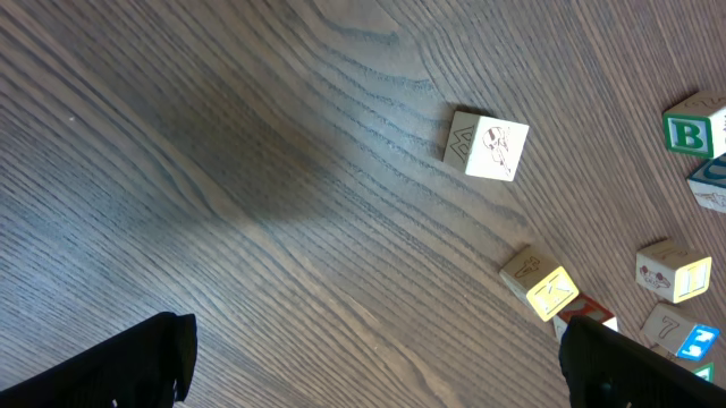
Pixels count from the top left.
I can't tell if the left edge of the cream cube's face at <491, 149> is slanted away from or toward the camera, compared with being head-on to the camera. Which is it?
toward

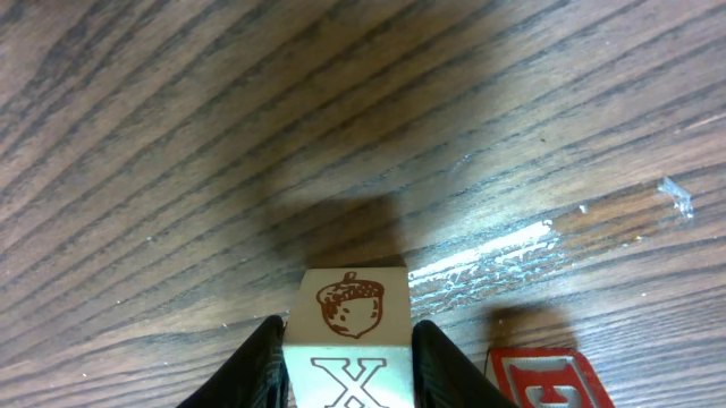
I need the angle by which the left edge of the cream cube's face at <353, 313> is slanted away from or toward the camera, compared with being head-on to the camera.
away by 8°

